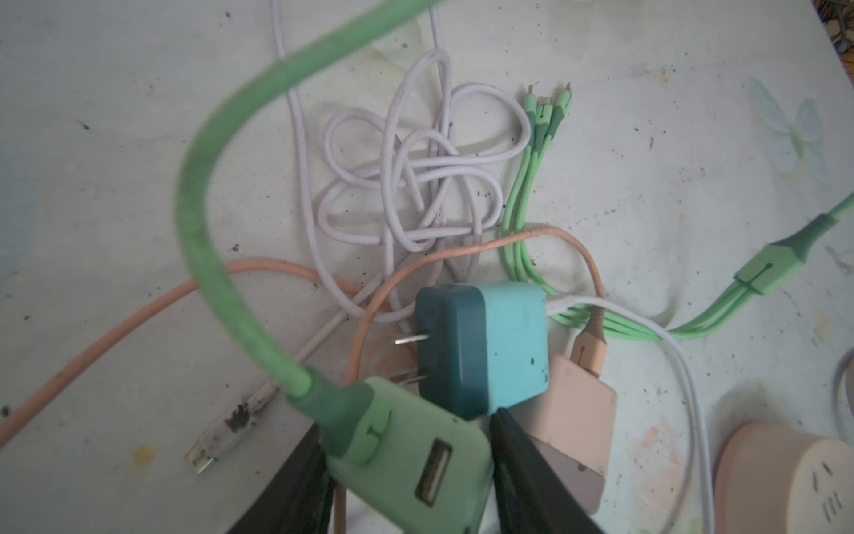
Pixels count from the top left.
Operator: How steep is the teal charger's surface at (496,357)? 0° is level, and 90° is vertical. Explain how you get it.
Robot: Normal (right, down, forward): x=0.49, y=-0.03, z=-0.87
Up: x=0.33, y=-0.17, z=-0.93
Result: 13 degrees
